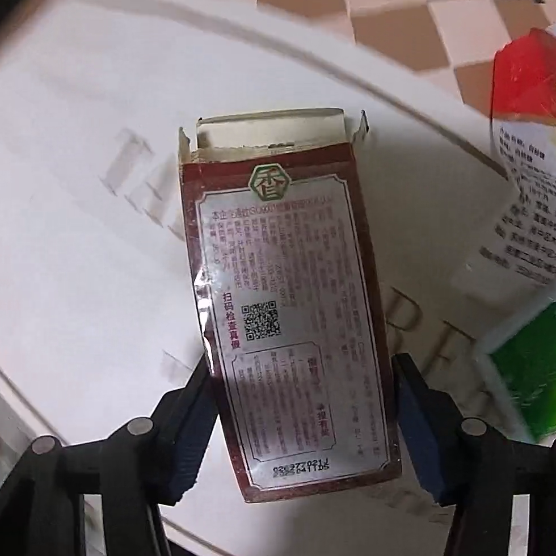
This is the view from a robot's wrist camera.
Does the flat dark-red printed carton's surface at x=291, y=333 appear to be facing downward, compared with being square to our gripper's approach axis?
No
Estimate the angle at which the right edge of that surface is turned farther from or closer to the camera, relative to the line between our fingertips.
2 degrees farther from the camera
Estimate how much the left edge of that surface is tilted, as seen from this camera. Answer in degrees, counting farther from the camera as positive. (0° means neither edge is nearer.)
0
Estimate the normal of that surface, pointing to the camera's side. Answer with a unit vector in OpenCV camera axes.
[-0.04, -0.04, -1.00]
